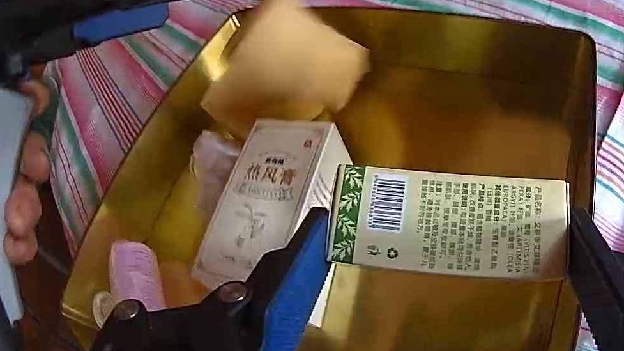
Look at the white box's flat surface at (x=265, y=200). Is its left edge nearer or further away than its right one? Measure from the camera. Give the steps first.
Normal (right, down, forward): (-0.34, -0.53, -0.78)
Result: Further away.

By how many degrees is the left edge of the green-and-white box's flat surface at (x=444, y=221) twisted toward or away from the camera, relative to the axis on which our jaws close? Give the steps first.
Normal (right, down, forward): (-0.32, -0.32, -0.89)
Line between the fingertips: (0.94, 0.03, -0.33)
Result: Away by 1 degree.

